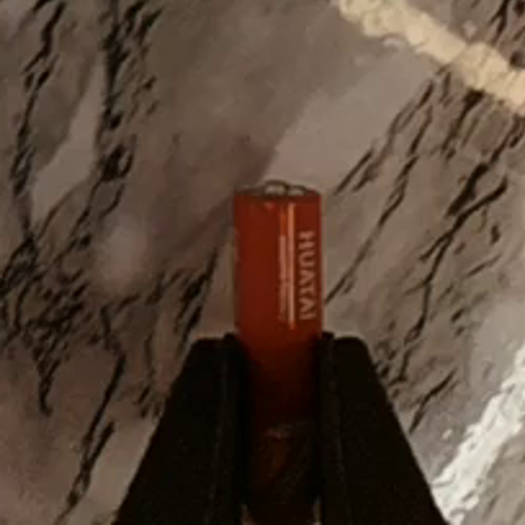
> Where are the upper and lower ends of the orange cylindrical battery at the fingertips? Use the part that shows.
(275, 183) and (284, 523)
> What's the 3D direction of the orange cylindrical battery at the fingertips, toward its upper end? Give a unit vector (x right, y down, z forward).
x=-0.03, y=-0.99, z=-0.14
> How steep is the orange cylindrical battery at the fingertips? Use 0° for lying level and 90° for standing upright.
13°
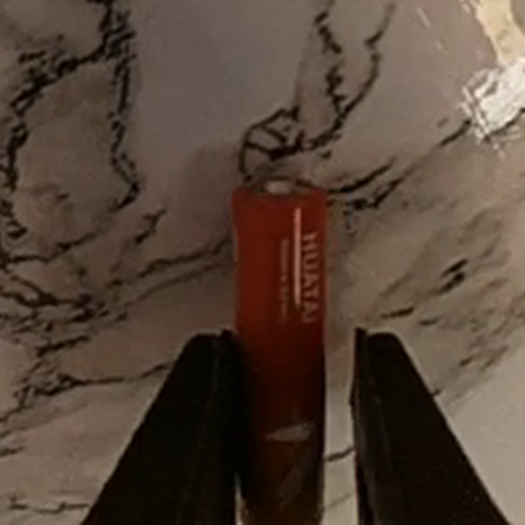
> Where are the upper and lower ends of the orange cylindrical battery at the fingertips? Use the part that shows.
(279, 183) and (289, 524)
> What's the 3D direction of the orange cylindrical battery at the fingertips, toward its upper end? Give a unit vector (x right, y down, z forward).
x=-0.03, y=-0.94, z=-0.35
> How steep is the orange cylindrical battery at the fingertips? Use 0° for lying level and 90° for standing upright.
13°
